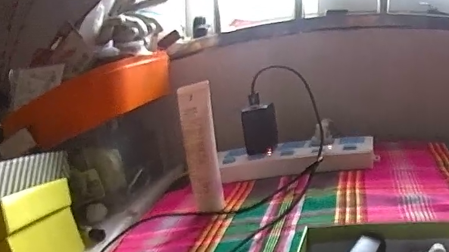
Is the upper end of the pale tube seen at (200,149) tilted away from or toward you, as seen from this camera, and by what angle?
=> 7° toward me.
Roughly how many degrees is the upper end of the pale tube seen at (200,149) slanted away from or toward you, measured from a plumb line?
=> 5° away from me.
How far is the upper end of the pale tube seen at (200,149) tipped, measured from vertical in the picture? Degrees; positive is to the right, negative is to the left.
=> -9
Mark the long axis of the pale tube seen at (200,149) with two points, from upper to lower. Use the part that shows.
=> (192,84) and (212,213)
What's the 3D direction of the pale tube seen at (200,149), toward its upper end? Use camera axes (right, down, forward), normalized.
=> x=-0.18, y=-0.98, z=-0.08
